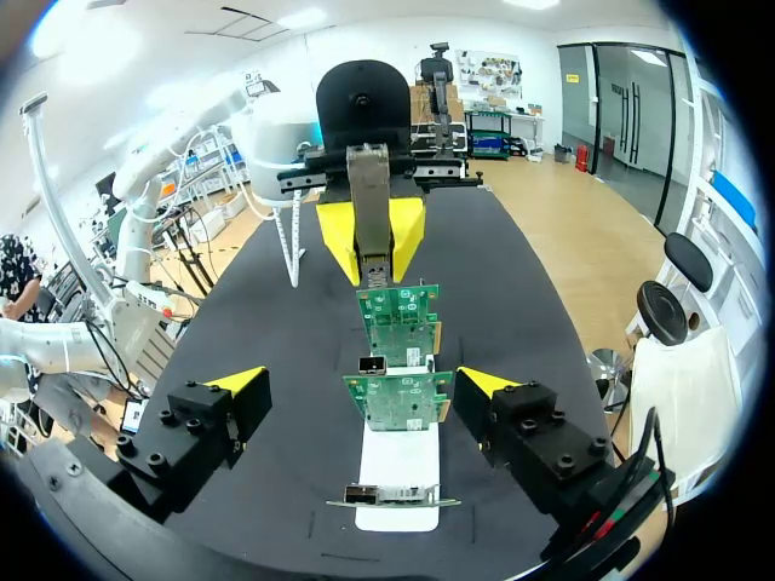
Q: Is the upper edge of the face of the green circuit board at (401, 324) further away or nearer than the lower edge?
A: nearer
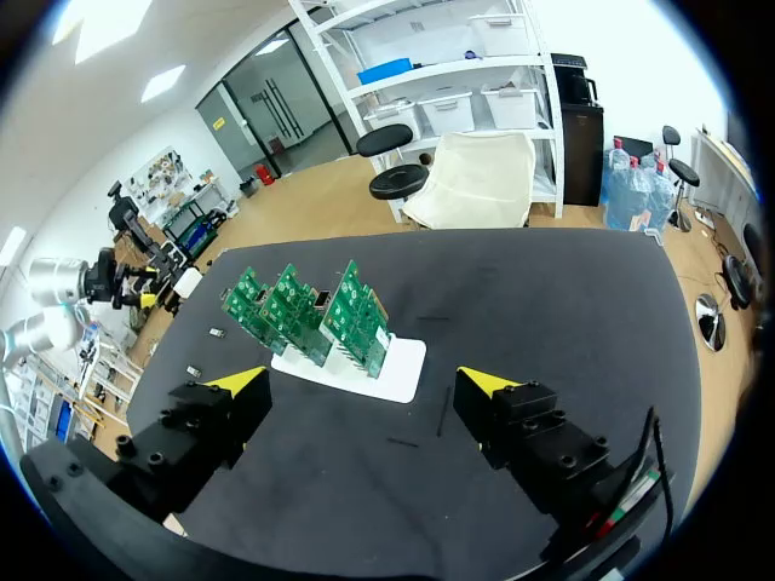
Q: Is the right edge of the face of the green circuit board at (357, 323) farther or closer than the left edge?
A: farther
